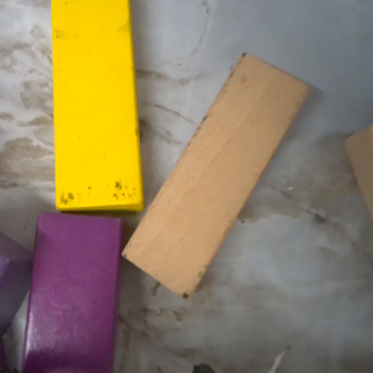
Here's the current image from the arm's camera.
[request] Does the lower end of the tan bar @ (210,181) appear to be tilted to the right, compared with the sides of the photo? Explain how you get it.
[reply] Ends: lower (156,280); upper (273,65)
Result: No.
